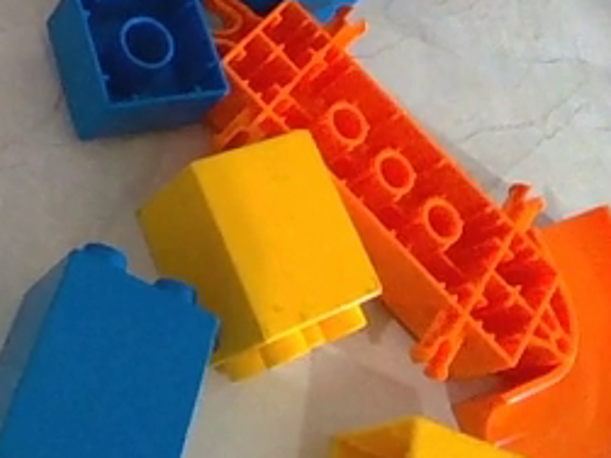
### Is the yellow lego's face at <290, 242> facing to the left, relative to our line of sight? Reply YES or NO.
NO

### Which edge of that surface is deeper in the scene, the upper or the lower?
the upper edge

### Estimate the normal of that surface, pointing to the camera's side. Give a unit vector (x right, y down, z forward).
x=0.48, y=-0.29, z=-0.83

